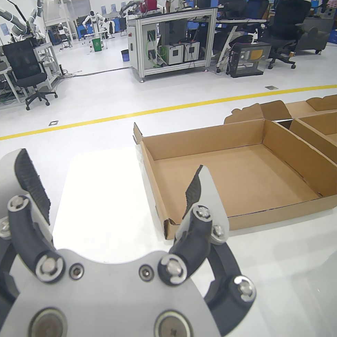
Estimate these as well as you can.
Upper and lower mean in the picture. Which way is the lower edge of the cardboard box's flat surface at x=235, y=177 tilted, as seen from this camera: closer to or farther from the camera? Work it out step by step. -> Normal (right, down, forward): x=0.05, y=-0.72, z=-0.69
Result: closer
